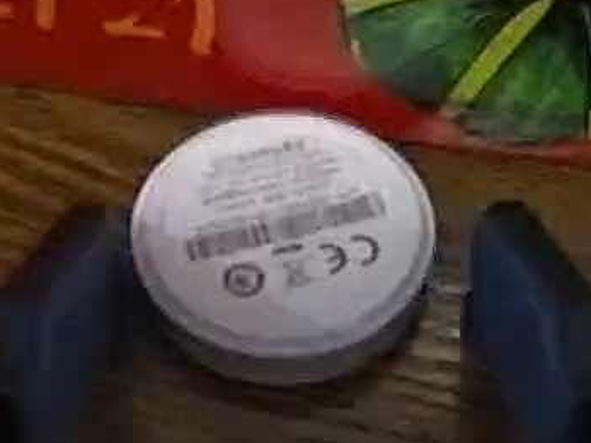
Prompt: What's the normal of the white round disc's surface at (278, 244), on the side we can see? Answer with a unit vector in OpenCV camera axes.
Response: x=-0.01, y=-0.57, z=-0.82

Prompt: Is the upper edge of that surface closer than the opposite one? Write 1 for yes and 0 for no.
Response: 0

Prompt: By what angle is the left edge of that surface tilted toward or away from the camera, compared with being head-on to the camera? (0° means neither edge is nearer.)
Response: 1° away from the camera

